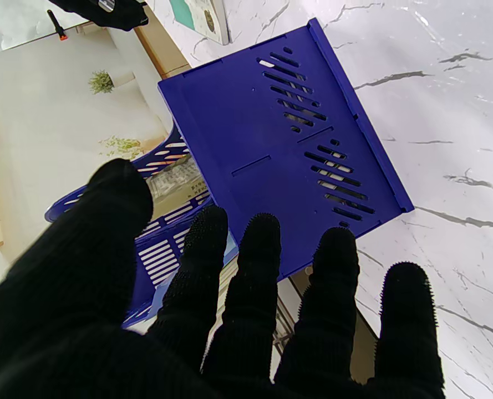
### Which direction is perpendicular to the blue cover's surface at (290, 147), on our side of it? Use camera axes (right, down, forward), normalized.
[0.14, -0.15, -0.98]

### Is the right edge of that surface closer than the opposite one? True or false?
False.

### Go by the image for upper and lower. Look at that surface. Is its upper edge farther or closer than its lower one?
Farther.

